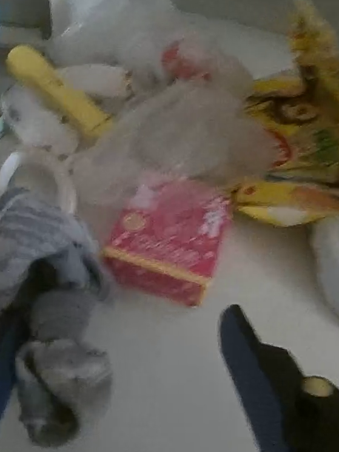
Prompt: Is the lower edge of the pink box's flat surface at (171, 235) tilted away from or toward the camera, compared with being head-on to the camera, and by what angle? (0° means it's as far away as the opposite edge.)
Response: 37 degrees toward

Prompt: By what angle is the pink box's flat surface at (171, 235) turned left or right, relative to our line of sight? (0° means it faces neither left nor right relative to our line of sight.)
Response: 6 degrees right

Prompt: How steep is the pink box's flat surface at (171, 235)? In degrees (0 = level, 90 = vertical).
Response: 3 degrees

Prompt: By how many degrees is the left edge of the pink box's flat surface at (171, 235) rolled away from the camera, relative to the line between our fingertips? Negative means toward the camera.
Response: 2

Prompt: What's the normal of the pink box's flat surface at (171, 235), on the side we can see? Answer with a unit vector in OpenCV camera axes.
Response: [0.08, -0.62, -0.78]

